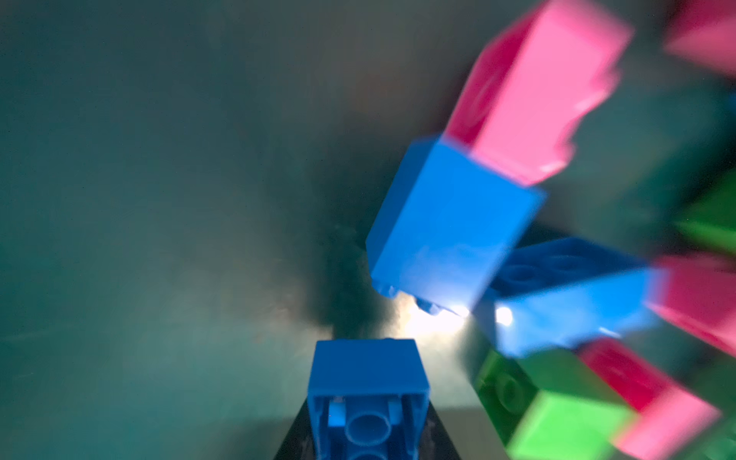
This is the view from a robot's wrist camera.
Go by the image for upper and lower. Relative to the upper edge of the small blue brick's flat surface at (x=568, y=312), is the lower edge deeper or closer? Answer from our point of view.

deeper

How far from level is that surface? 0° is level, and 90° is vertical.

2 degrees

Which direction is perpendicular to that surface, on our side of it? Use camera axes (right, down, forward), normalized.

[0.03, 0.28, -0.96]

